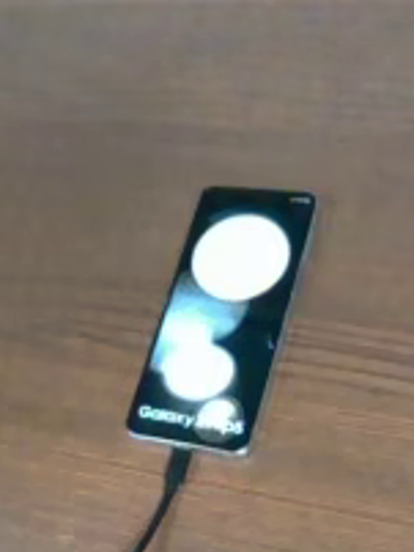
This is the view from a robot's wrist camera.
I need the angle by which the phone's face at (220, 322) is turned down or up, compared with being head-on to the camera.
up by 31°
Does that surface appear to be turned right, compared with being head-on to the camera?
no
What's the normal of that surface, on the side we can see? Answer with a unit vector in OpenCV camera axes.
[-0.24, -0.55, -0.80]
